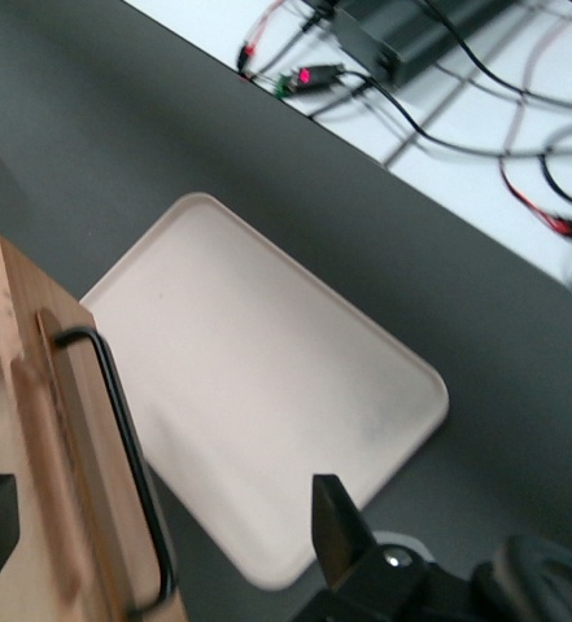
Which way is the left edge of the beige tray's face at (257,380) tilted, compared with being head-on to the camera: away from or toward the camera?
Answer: away from the camera
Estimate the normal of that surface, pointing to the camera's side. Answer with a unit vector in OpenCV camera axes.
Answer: x=-0.09, y=-0.28, z=-0.96
